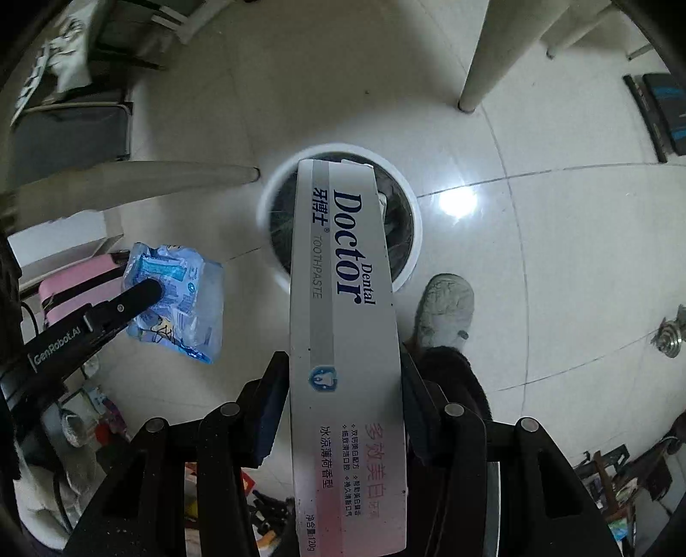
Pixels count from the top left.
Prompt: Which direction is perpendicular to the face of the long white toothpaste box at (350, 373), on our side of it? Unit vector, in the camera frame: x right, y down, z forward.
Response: x=0.22, y=-0.43, z=-0.88

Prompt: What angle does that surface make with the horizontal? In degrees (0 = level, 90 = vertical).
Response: 51 deg.

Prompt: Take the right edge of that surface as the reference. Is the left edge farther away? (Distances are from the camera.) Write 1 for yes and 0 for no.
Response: 0

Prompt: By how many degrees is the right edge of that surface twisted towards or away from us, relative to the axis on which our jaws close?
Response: 12 deg away.

